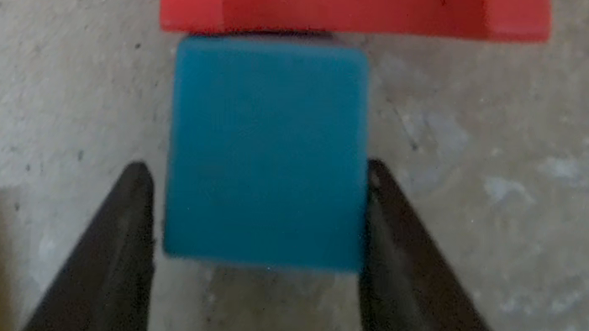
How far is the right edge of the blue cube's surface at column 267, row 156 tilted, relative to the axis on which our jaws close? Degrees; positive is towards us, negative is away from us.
1
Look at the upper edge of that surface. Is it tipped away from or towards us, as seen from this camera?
Towards us
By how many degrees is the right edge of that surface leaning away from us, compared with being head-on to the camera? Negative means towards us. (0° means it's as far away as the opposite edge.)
1
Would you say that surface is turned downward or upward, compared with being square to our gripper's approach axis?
Upward
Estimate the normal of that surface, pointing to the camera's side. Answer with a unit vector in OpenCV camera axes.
x=0.06, y=0.24, z=-0.97
